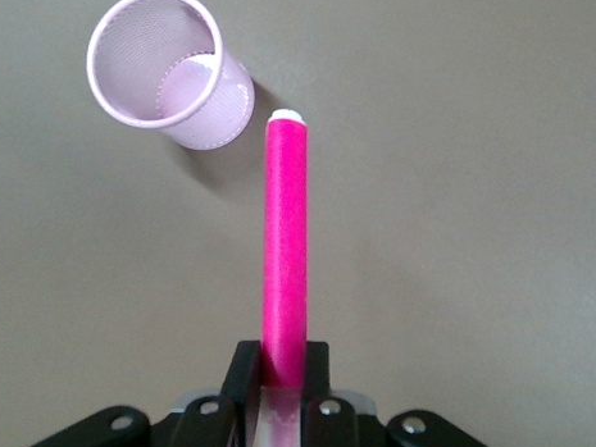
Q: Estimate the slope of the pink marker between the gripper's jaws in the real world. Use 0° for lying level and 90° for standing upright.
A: 16 degrees
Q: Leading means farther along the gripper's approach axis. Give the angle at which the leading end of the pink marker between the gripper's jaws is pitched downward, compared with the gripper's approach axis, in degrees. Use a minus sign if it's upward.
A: -64
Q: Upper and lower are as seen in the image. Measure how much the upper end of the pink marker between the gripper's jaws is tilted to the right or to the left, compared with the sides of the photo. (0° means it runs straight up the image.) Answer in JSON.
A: {"direction": "right", "degrees": 1}
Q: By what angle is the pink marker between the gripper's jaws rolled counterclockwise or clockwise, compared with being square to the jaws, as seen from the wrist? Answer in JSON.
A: {"direction": "CW", "degrees": 1}
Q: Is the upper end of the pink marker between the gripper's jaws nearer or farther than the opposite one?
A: farther
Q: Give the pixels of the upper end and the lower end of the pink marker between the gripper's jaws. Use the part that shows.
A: 287,111 and 283,387
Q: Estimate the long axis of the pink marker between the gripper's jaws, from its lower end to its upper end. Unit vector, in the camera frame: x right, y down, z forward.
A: (0.01, -0.95, 0.32)
